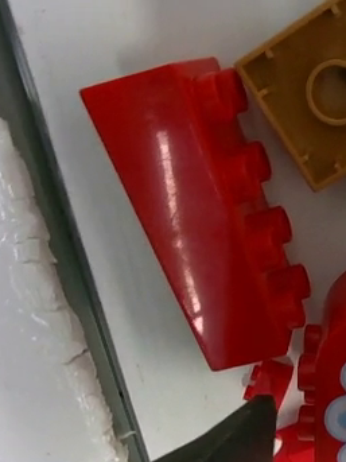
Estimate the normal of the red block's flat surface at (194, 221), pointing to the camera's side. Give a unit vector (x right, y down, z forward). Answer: (-0.27, 0.32, -0.91)
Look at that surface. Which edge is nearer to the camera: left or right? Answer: Right.
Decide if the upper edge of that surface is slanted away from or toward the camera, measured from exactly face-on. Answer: Toward.
